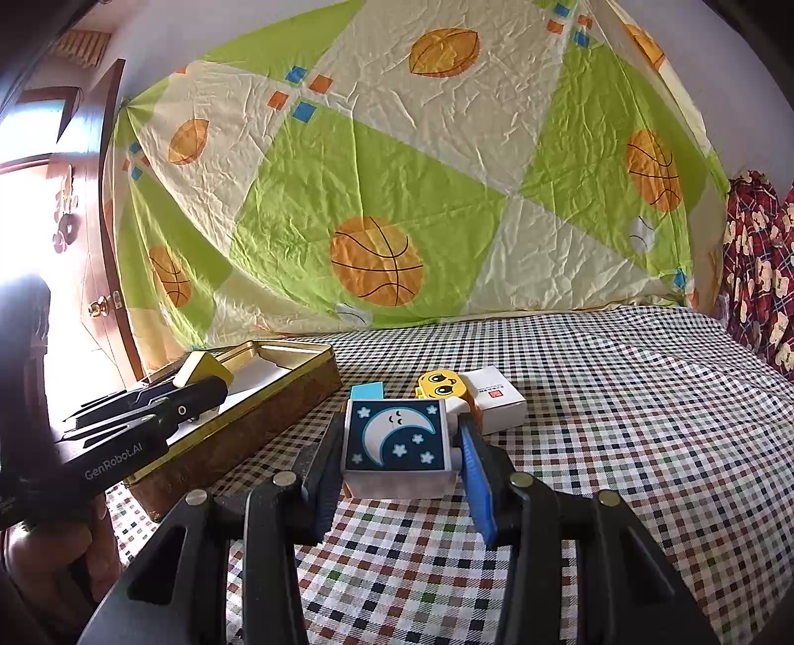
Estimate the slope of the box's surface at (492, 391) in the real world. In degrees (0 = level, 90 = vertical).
1°.
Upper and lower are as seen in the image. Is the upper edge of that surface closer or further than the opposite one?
Further.
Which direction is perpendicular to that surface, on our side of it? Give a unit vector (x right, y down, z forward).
(-0.14, -0.95, -0.28)
